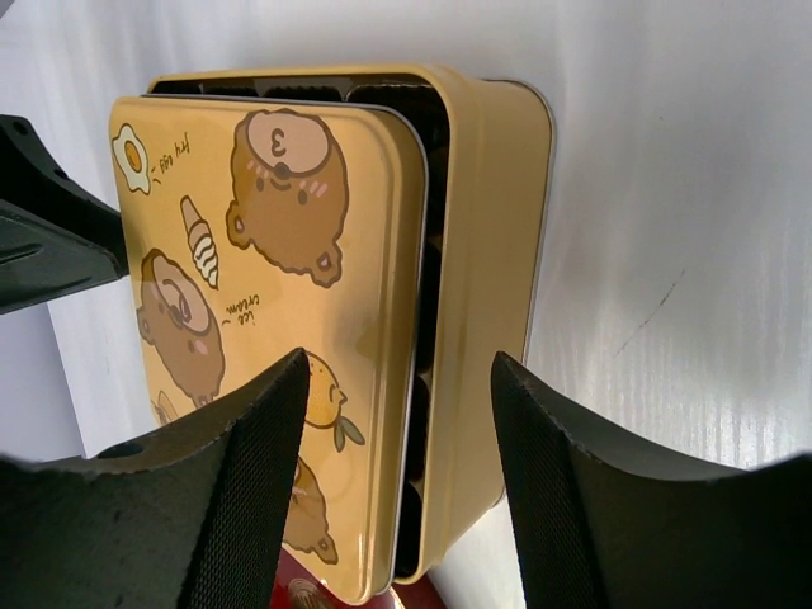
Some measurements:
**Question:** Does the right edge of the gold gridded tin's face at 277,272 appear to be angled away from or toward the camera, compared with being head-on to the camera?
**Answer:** Toward.

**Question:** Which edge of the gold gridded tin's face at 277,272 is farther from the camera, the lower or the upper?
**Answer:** Lower.

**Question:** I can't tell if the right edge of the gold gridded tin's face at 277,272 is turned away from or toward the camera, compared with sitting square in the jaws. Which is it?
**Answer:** Toward.

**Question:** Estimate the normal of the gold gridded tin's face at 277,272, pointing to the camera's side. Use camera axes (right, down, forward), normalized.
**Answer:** x=-0.64, y=0.22, z=-0.74

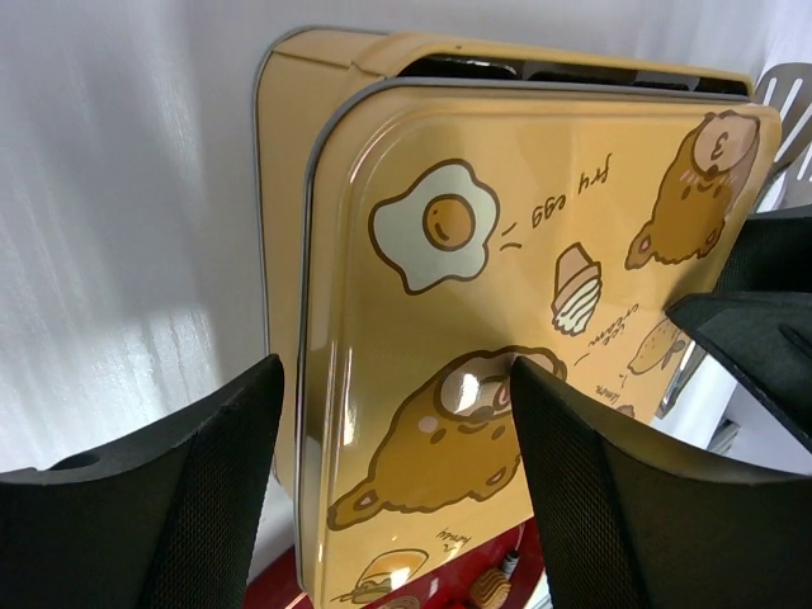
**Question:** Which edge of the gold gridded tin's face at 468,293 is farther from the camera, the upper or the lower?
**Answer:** Lower.

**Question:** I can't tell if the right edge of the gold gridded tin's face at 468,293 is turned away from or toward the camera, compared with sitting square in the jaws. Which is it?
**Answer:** Away.

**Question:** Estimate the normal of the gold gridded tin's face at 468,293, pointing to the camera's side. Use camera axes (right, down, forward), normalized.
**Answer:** x=0.52, y=0.48, z=-0.70

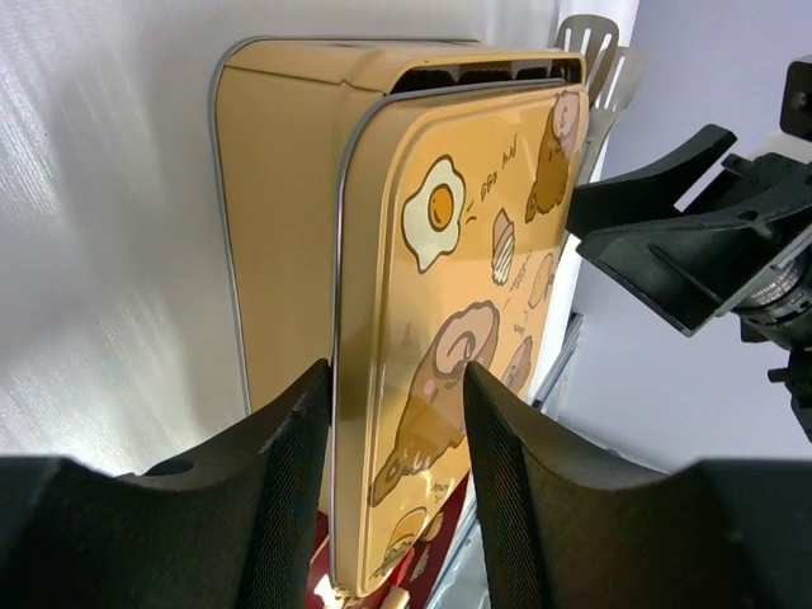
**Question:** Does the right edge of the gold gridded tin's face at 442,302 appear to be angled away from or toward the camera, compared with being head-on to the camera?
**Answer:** Away.

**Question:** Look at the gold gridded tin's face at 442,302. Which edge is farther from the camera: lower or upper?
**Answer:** Lower.

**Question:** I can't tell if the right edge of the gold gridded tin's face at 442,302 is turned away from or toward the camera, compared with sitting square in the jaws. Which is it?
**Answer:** Away.

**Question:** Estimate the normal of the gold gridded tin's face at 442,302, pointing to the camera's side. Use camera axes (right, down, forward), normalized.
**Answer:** x=0.83, y=0.30, z=-0.47

